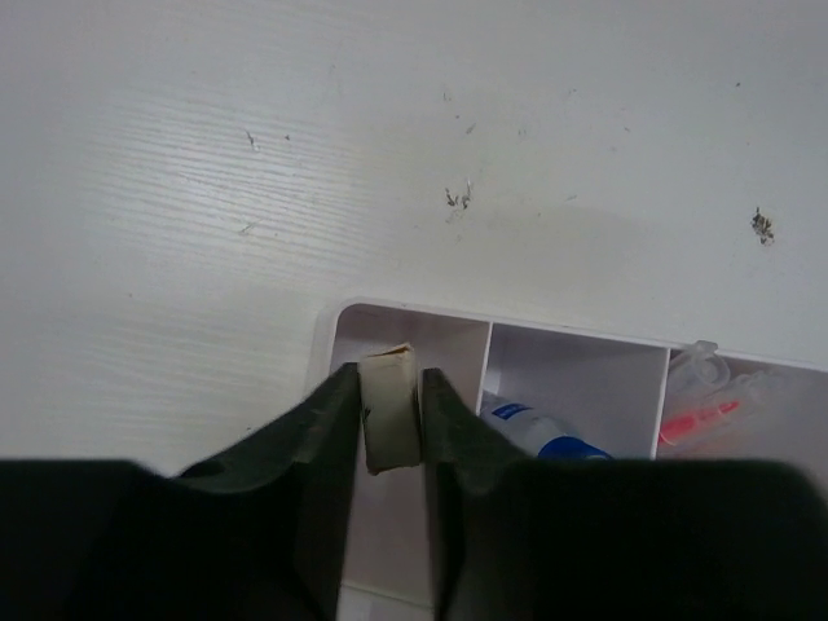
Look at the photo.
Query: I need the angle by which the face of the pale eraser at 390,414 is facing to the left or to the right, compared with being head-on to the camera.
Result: 2 degrees right
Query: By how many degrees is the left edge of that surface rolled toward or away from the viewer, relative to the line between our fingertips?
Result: 4 degrees toward
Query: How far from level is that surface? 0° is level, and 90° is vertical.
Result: 14 degrees
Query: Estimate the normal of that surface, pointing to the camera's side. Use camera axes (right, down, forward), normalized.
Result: (0.08, -0.14, -0.99)
